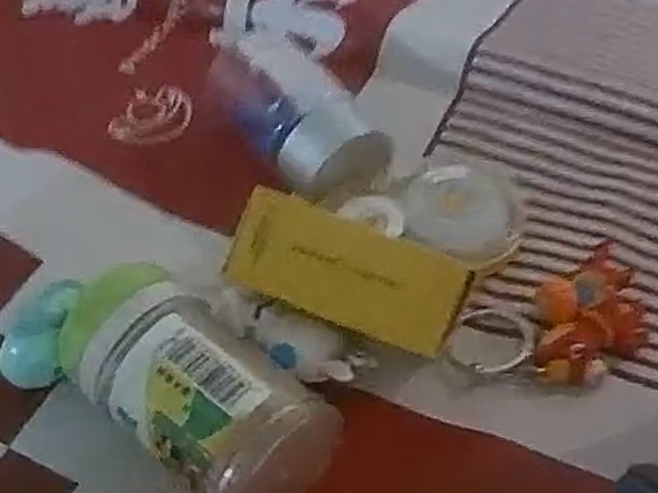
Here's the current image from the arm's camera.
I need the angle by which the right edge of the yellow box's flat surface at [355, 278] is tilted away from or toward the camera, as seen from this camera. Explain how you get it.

Normal (right, down, forward): x=-0.08, y=-0.11, z=-0.99
Result: 3° toward

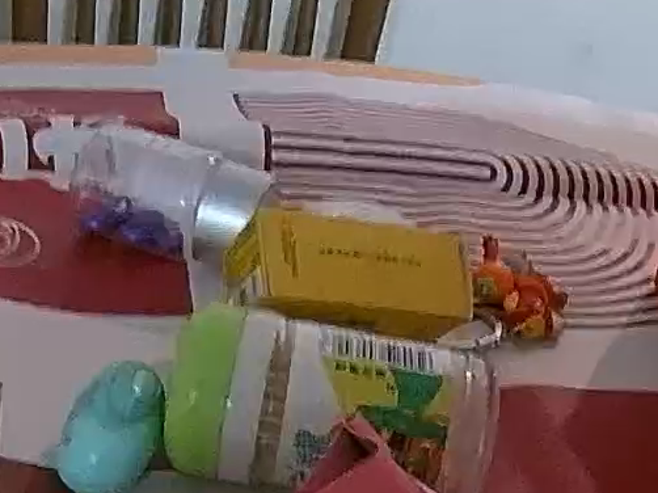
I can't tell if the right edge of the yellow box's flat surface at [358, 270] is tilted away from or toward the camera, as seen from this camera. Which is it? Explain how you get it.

Normal (right, down, forward): x=0.42, y=-0.44, z=-0.80
Result: away

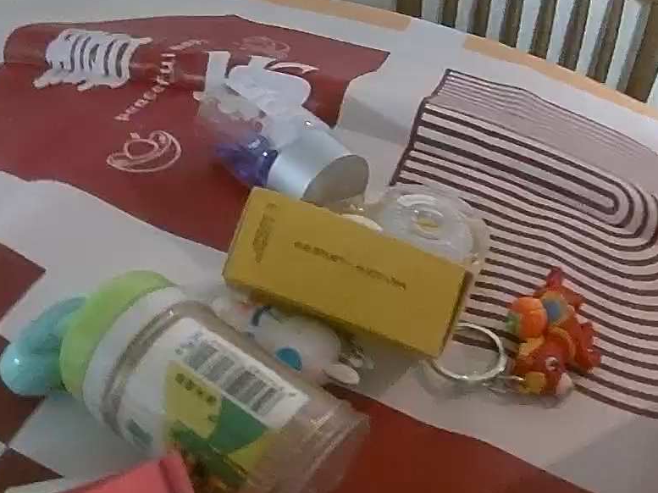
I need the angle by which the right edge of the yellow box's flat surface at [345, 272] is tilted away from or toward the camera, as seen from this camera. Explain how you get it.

Normal (right, down, forward): x=0.07, y=-0.20, z=-0.98
Result: 5° away

